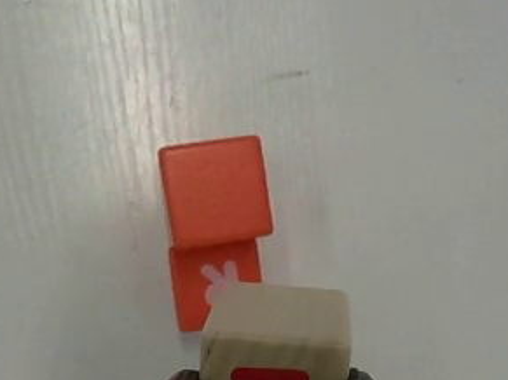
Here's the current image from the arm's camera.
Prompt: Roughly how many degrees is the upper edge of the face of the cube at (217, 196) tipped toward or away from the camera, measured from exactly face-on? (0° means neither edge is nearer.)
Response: Away from the camera by 4 degrees.

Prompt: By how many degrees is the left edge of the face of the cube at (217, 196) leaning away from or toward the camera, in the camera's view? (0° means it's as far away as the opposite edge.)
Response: Toward the camera by 5 degrees.

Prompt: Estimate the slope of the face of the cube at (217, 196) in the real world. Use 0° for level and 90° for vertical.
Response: 2 degrees.

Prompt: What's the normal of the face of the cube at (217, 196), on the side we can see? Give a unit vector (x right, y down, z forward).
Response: (0.14, -0.07, -0.99)

